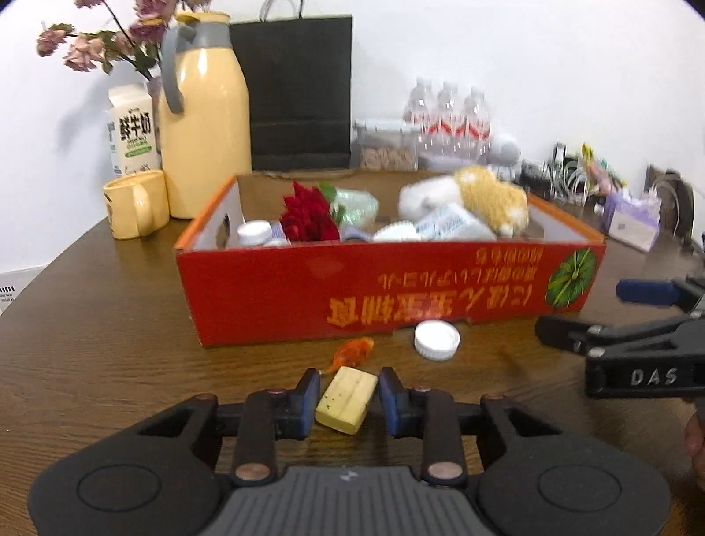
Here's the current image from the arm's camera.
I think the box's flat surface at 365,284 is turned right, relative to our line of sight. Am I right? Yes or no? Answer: yes
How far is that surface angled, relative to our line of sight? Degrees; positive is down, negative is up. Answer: 34
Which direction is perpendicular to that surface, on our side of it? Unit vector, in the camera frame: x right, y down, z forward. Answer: x=0.17, y=0.51, z=-0.84
